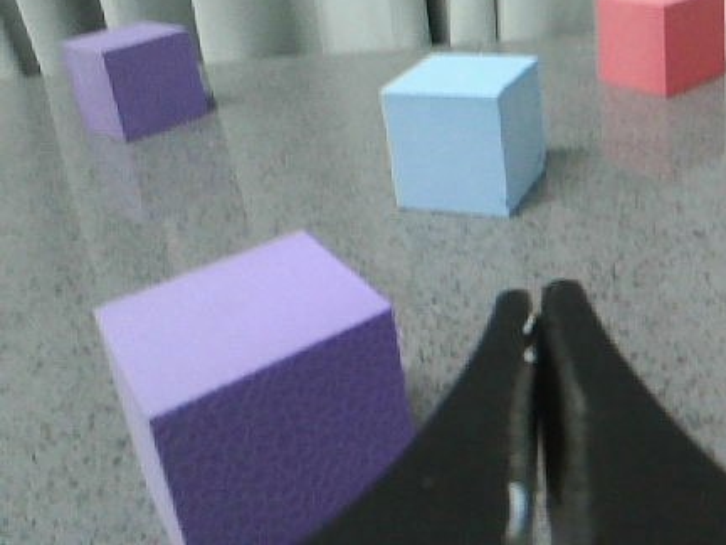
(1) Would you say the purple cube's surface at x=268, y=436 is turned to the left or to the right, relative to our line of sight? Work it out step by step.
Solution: Normal (right, down, forward): (0.43, 0.36, -0.83)
Result: To the right
